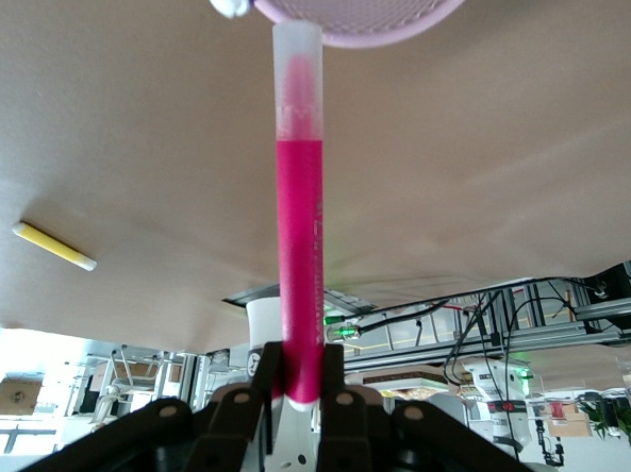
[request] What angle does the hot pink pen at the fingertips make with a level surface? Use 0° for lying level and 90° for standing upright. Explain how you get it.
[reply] Ends: upper (295, 20); lower (307, 409)
Axis, lower to upper (right, down, forward): (-0.02, -0.96, -0.27)
Up: (-0.03, 0.90, -0.44)
Result: 49°
